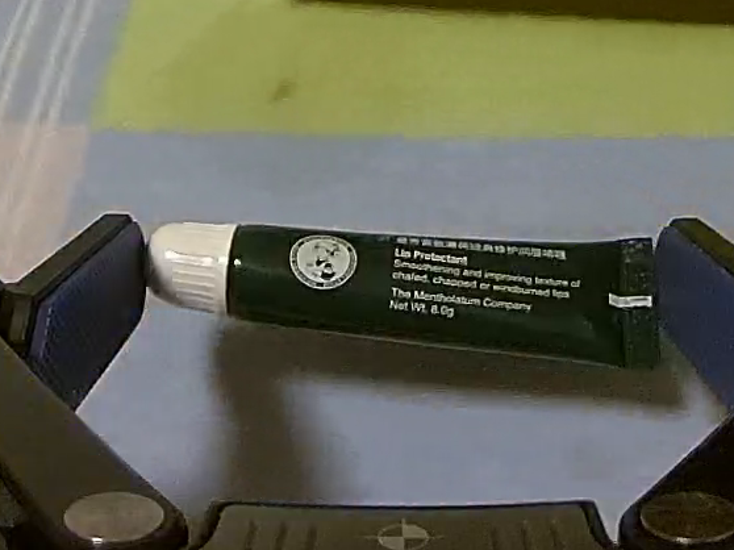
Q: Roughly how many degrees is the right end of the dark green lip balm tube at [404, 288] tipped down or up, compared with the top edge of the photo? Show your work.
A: Ends: right [662, 310]; left [147, 253]
Result: down by 6°
